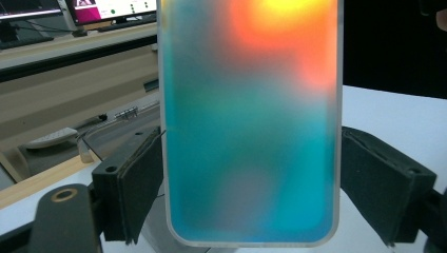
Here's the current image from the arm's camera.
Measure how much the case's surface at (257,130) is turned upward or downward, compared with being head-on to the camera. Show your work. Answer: Normal (right, down, forward): [-0.10, 0.12, -0.99]
Result: 8 degrees down.
